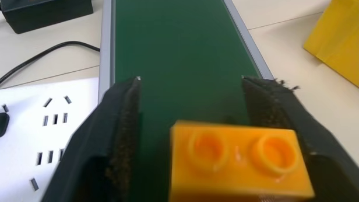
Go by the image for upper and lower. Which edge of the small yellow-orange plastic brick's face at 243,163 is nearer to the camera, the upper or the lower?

Lower.

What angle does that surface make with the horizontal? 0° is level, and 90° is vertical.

10°.

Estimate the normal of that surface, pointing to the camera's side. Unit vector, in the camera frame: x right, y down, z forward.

(-0.02, -0.49, -0.87)

